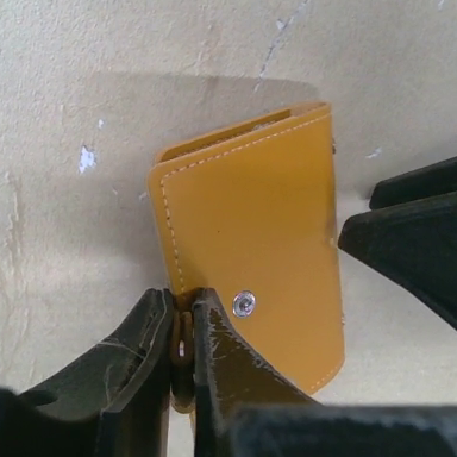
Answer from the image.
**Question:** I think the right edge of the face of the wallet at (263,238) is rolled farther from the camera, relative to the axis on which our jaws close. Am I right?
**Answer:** Yep

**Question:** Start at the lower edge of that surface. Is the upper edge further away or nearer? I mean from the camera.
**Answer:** Nearer

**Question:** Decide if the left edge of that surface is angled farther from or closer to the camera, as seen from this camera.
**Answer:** Closer

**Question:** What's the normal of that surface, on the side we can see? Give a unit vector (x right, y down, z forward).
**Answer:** x=0.63, y=0.21, z=-0.74

